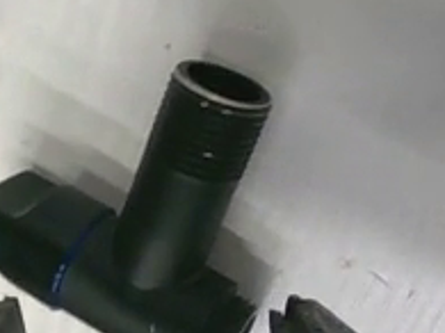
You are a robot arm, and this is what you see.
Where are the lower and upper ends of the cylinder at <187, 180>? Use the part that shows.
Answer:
<147, 291> and <226, 67>
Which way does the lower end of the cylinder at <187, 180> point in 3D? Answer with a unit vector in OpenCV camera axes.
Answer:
[-0.32, 0.87, 0.38]
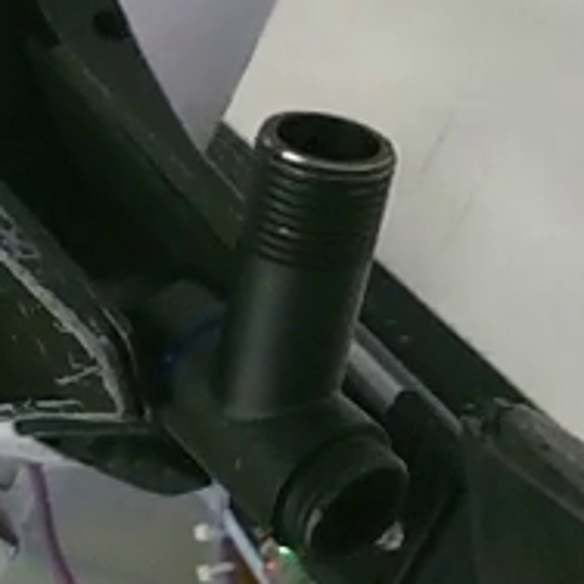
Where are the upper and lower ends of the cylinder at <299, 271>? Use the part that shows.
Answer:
<332, 116> and <265, 424>
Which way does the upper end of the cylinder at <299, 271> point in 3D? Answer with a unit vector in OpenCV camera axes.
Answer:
[0.19, -0.88, -0.44]
